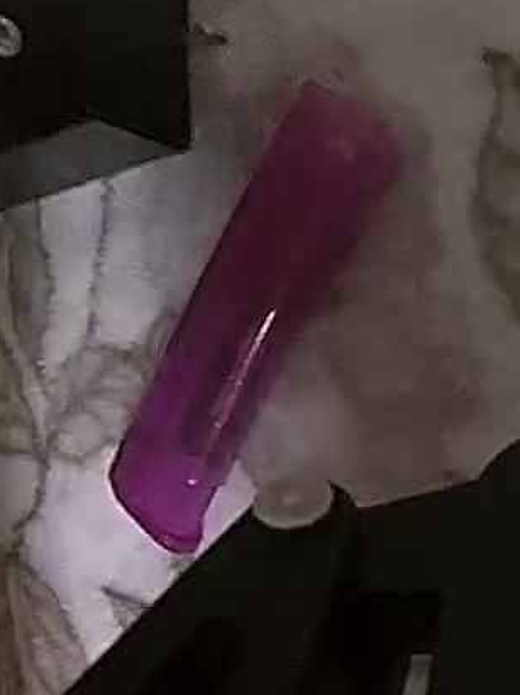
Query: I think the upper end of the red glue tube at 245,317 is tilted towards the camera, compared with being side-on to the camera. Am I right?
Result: Yes.
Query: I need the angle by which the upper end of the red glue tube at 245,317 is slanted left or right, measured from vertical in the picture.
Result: Right by 27 deg.
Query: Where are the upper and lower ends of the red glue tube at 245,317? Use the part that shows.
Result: 360,104 and 145,535
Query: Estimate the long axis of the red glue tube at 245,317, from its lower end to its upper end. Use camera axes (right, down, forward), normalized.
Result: (0.46, -0.82, -0.34)
